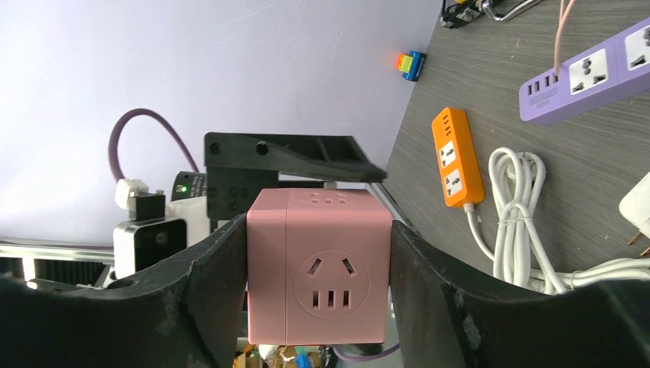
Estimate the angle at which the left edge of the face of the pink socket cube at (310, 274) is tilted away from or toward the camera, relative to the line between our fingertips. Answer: Toward the camera by 2 deg.
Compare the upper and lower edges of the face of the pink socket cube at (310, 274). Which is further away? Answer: The lower edge.
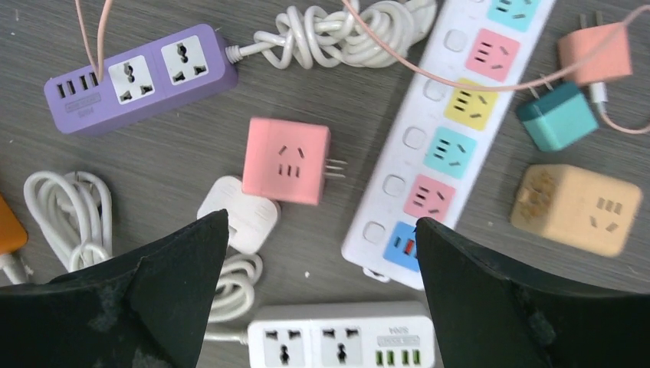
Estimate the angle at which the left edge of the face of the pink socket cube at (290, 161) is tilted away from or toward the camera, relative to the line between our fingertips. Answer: Away from the camera by 3 deg.
